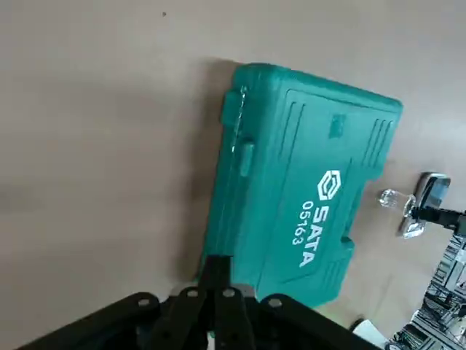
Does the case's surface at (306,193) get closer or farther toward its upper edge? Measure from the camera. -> Closer
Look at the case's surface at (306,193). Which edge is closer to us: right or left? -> The left edge
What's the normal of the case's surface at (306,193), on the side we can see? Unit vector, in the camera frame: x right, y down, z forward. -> (0.51, 0.34, -0.79)
